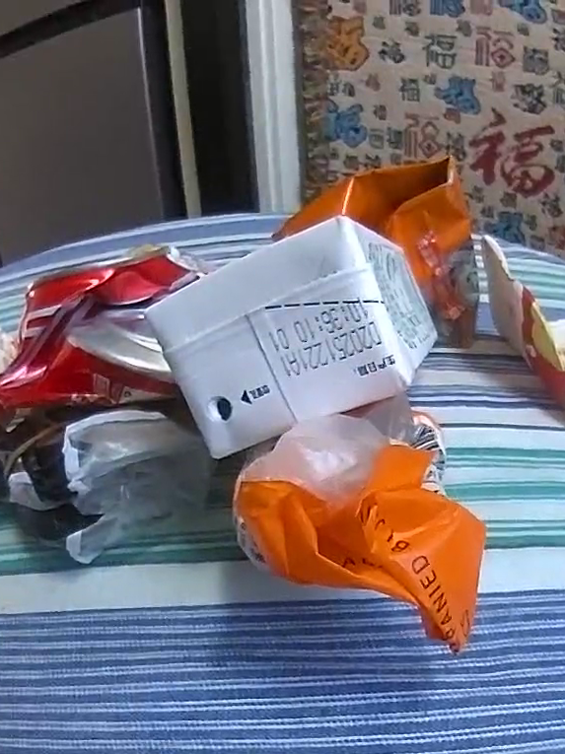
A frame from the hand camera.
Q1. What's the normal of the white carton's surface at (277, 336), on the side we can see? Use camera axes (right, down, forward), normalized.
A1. (-0.23, 0.01, -0.97)

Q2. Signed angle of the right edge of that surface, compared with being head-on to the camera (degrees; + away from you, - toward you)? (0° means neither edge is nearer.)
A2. -14

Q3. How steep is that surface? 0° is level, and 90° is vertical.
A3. 62°.

